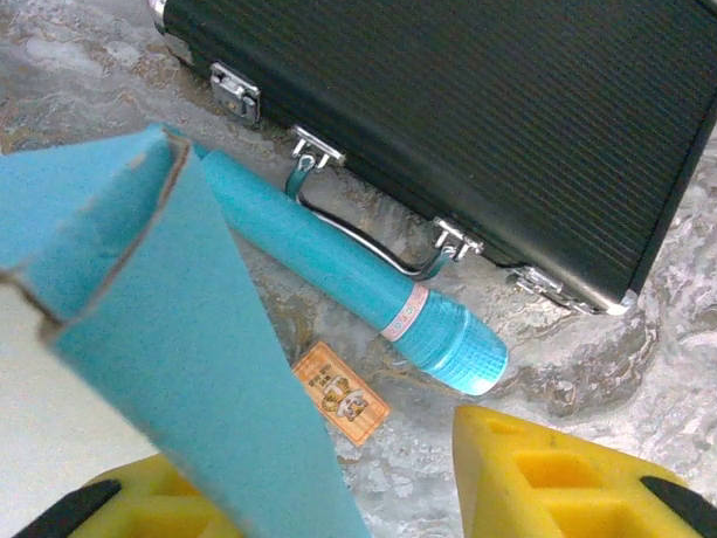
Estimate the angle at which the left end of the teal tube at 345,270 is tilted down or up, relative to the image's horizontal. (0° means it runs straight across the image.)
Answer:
35 degrees up
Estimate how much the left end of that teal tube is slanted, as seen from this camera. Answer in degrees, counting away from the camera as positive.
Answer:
-2
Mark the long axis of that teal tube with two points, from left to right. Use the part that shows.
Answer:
188,159 and 499,378
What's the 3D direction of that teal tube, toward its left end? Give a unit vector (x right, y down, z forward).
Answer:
(-0.82, -0.58, -0.06)
